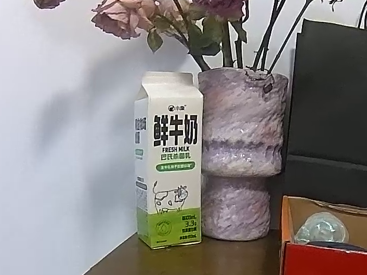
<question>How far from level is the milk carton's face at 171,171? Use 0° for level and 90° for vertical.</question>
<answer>89 degrees</answer>
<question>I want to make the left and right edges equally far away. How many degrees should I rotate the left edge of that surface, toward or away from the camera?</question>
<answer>turn it away from the camera by 19 degrees</answer>
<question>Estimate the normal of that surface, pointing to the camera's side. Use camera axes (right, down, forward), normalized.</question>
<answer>x=0.34, y=0.01, z=-0.94</answer>
